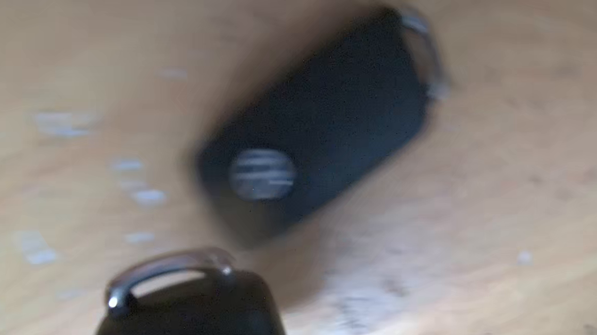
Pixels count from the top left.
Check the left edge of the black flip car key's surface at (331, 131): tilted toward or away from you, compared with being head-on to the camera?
Toward
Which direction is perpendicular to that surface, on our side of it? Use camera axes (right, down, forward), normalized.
x=0.10, y=0.03, z=-0.99
